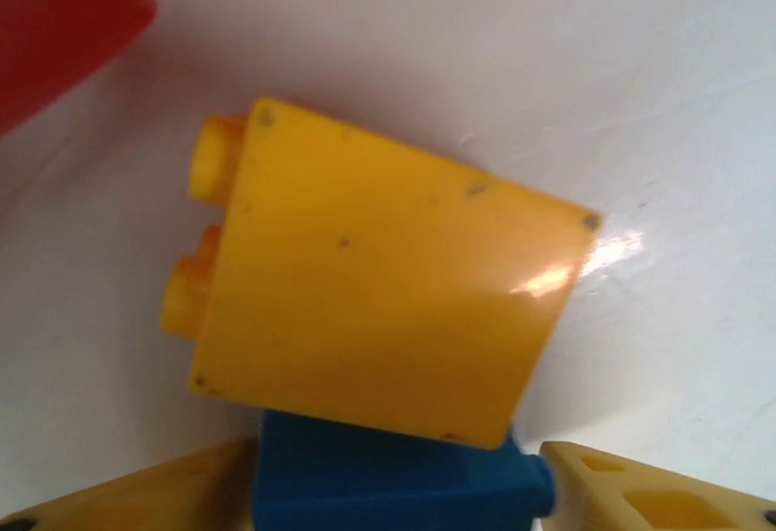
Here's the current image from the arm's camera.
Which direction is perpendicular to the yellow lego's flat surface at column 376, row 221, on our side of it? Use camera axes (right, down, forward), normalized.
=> [0.15, 0.22, -0.96]
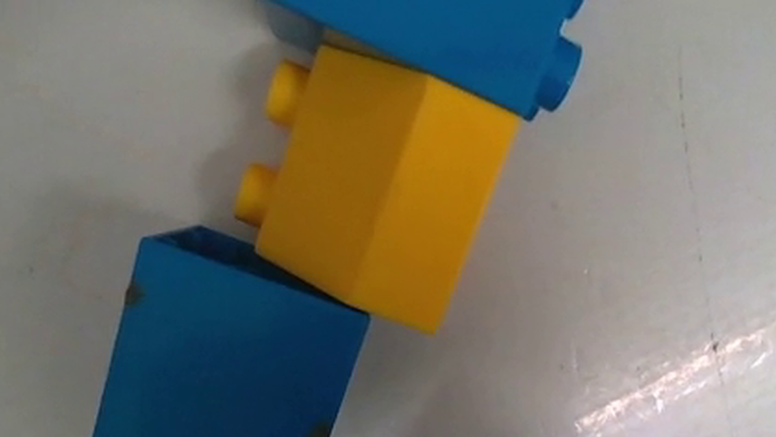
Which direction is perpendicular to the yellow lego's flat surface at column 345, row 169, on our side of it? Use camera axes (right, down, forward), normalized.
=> [-0.64, -0.22, -0.73]
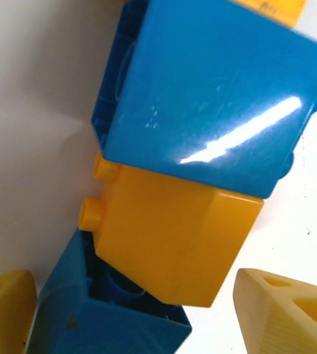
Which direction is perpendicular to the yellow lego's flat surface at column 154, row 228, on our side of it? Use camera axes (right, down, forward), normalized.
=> [-0.43, 0.12, -0.90]
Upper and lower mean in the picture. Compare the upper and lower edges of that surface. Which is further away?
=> the lower edge
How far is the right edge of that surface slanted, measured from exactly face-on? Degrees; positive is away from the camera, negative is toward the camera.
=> -27
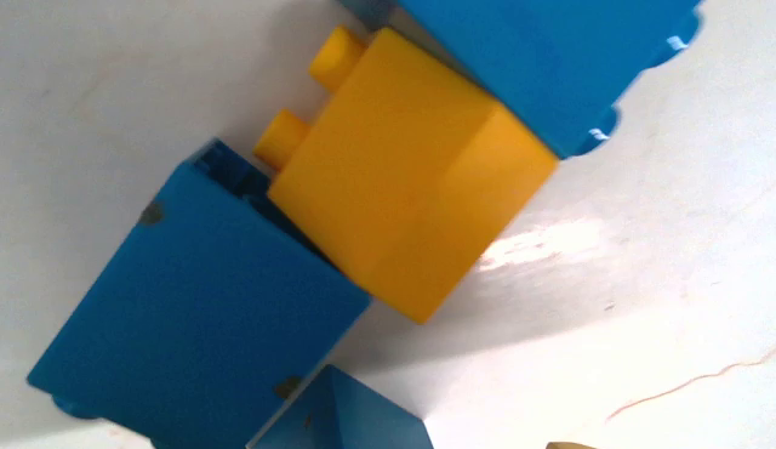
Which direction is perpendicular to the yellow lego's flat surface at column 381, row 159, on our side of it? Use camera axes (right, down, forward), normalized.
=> [-0.30, -0.10, -0.95]
